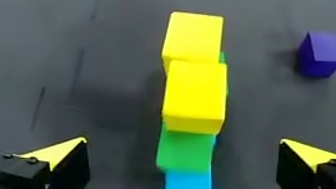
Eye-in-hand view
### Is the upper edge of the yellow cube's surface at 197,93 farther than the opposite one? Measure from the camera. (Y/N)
Y

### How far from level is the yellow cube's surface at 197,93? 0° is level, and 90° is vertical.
1 deg

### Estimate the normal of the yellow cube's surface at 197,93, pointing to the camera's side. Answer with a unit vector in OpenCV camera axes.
[-0.08, -0.38, -0.92]

